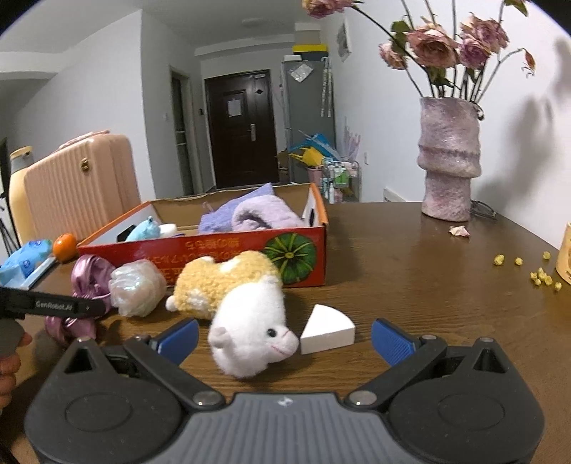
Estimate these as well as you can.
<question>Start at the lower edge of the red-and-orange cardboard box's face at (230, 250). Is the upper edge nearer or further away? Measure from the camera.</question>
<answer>nearer</answer>
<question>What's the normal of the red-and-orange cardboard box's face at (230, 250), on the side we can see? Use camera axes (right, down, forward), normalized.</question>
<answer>x=-0.03, y=0.39, z=-0.92</answer>
